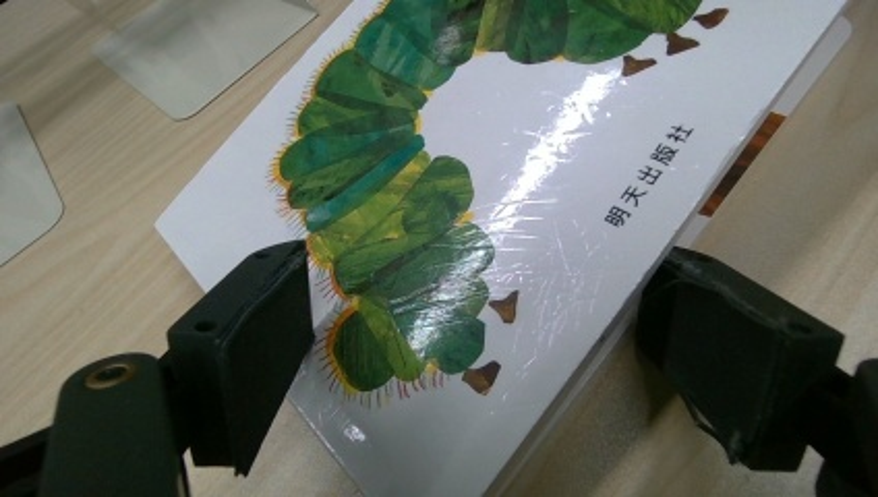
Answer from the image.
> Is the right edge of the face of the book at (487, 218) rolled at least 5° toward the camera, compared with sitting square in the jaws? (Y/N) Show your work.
Normal (right, down, forward): x=-0.33, y=-0.36, z=-0.87
Line between the fingertips: x=1.00, y=0.00, z=0.00
Result: Y
